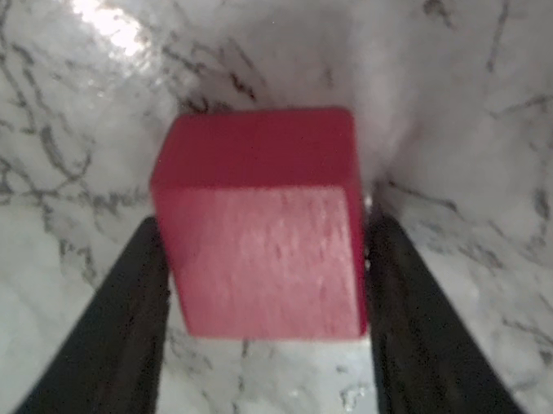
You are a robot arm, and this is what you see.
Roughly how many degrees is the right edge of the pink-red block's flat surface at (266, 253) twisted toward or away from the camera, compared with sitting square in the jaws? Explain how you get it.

Normal (right, down, forward): x=-0.08, y=0.69, z=-0.72
Line between the fingertips: x=1.00, y=-0.01, z=0.03
Result: 6 deg toward

